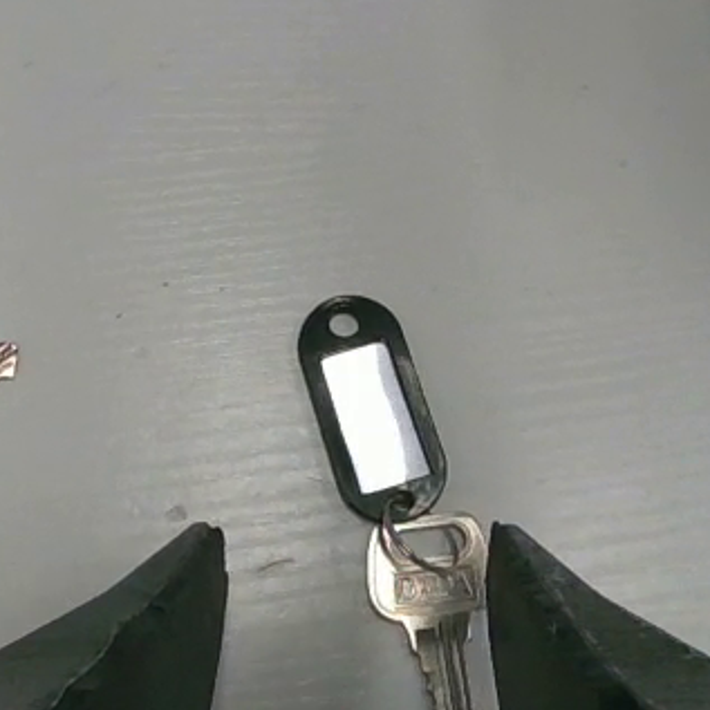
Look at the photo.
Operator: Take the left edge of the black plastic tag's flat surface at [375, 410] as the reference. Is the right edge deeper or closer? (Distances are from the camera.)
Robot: deeper
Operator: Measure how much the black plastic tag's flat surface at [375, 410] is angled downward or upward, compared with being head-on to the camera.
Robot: 18 degrees up
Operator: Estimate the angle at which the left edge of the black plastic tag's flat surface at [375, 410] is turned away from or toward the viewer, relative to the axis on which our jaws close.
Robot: 8 degrees toward
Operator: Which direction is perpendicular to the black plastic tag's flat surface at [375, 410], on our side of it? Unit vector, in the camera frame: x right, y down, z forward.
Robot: (0.11, -0.36, -0.93)
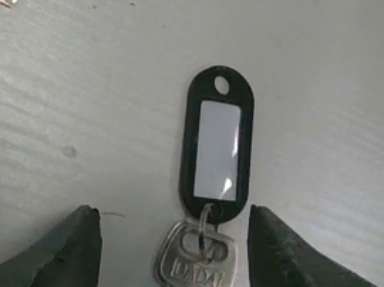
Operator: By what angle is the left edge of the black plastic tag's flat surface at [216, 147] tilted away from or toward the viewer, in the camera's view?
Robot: 29 degrees toward
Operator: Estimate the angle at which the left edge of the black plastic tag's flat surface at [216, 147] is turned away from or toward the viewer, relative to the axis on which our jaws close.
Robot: 26 degrees toward
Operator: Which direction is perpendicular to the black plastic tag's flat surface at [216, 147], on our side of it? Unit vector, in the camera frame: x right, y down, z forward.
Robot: (0.45, -0.12, -0.89)
